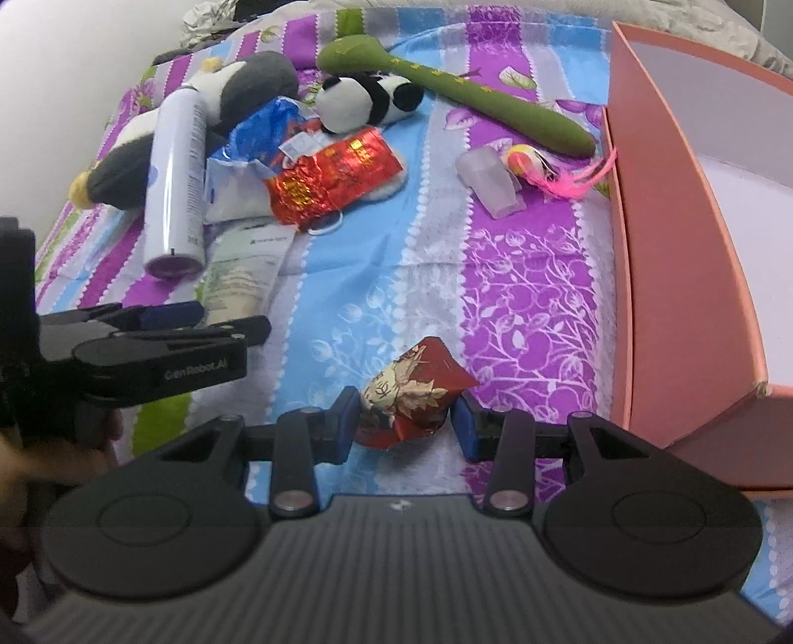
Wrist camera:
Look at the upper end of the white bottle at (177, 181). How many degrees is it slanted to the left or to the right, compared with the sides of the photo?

Right by 5 degrees

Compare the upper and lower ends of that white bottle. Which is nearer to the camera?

Lower

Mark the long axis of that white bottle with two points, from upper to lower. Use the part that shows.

(190, 85) and (174, 278)

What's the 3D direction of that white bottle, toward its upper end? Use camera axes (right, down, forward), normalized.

(-0.21, -0.96, 0.17)

